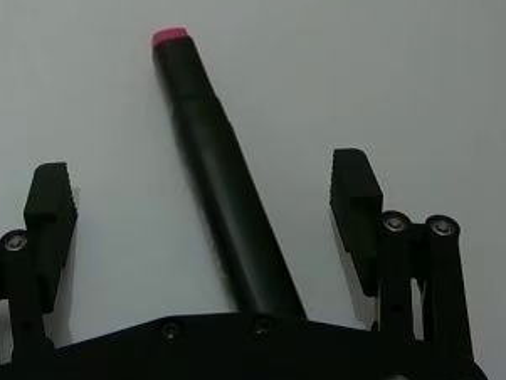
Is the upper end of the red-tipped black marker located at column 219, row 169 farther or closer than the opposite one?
farther
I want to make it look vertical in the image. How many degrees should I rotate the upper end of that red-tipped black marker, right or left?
turn it right by 20 degrees
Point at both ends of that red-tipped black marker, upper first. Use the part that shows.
column 167, row 28 and column 277, row 327
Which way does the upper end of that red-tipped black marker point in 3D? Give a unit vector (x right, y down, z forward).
(-0.33, -0.82, 0.46)
